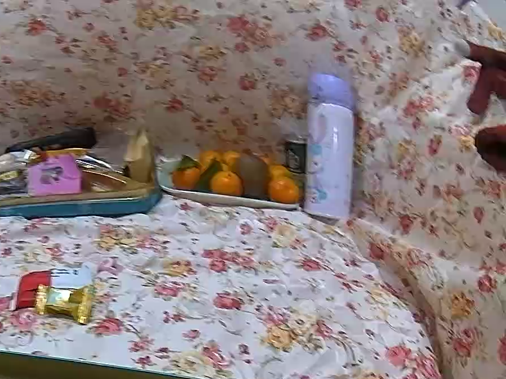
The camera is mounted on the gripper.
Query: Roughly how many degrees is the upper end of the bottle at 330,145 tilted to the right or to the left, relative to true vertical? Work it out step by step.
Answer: Ends: upper 328,74; lower 325,217
Axis, lower to upper (right, down, forward): x=0.09, y=-1.00, z=-0.01
Up: x=0.12, y=-0.91, z=-0.39
Result: to the left by 6°
